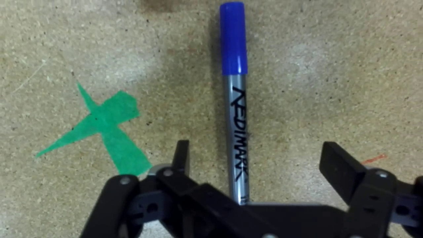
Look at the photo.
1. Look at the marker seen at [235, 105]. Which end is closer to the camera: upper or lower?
upper
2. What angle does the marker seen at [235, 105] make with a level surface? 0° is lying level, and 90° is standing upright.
2 deg
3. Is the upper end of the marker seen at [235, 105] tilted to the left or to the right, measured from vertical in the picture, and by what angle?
2 deg left
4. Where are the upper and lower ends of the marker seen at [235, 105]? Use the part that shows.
[232, 1] and [238, 204]
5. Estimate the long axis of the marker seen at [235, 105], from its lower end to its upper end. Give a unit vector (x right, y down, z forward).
[-0.05, -0.98, -0.19]
